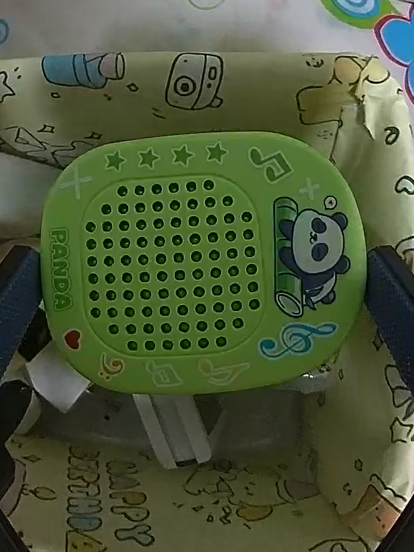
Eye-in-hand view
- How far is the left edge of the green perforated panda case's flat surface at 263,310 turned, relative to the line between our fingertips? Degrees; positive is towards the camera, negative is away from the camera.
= -1
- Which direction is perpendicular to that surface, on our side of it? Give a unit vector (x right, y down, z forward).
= [-0.01, 0.05, -1.00]
